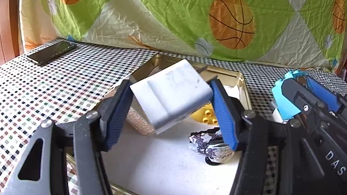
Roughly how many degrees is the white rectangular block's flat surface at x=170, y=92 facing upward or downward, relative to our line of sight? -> up by 26°
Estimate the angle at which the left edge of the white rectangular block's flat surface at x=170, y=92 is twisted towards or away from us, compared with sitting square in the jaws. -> 0°
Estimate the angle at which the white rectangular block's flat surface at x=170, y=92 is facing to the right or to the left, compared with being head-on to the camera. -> right by 1°
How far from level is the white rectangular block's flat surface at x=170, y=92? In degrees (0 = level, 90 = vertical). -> 29°
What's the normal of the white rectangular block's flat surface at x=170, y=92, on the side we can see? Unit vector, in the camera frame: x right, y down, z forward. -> x=0.04, y=-0.41, z=-0.91
